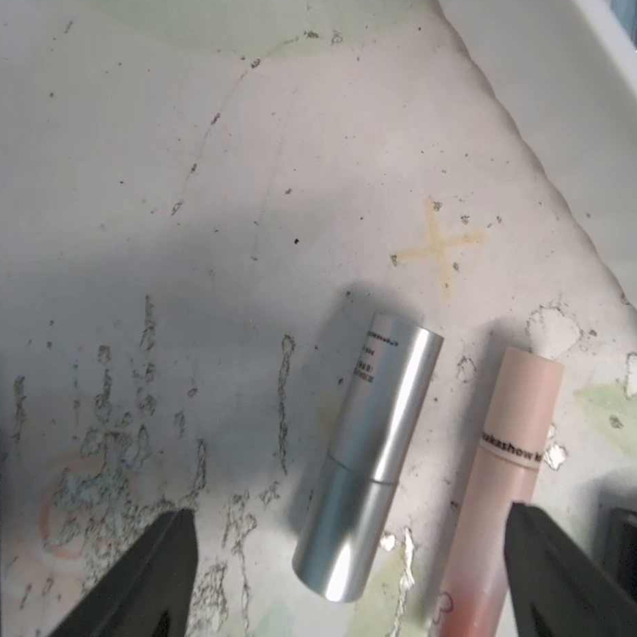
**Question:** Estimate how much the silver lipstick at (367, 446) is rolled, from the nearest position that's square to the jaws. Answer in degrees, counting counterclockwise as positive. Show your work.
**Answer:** Ends: upper (405, 320); lower (321, 596)
Axis, lower to upper (right, down, forward): [0.30, -0.94, -0.15]
Fingers: [0.06, -0.56, 0.83]
Result: -20

